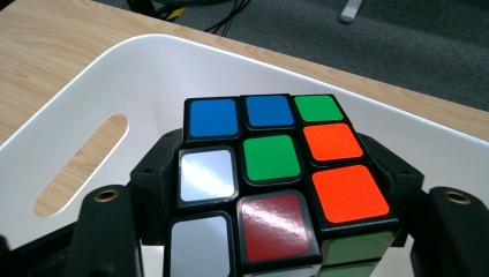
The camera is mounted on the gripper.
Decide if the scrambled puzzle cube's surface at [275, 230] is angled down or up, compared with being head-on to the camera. Up.
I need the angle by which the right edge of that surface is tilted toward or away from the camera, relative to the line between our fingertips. Toward the camera by 2°.
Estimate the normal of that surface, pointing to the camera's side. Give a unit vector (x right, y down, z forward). x=-0.03, y=-0.63, z=-0.77
